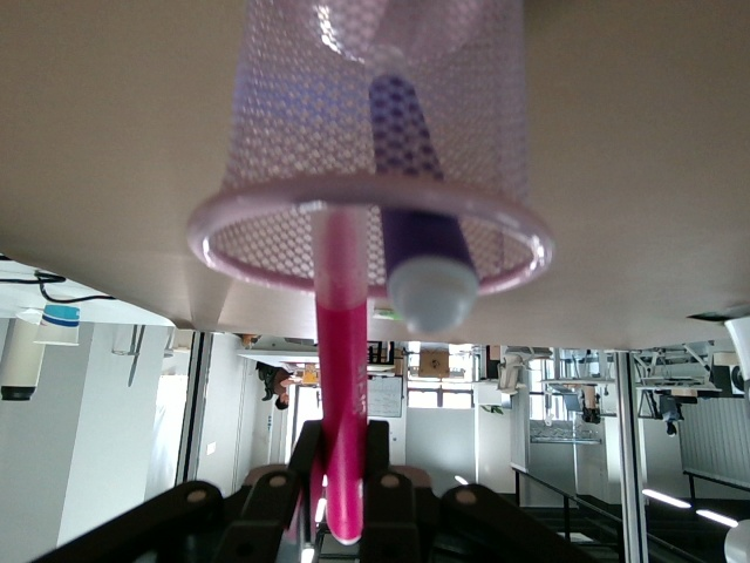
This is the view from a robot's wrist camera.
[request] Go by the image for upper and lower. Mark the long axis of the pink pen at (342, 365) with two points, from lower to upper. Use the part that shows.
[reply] (341, 544) and (343, 207)
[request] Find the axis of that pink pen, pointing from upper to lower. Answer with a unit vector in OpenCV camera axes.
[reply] [-0.03, 0.94, 0.33]
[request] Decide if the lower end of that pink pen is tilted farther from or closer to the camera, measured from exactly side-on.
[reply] Farther.
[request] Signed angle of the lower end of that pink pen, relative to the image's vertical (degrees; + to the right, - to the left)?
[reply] 0
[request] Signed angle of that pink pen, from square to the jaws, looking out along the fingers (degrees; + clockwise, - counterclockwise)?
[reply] 2
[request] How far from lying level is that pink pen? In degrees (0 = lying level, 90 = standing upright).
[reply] 57 deg.
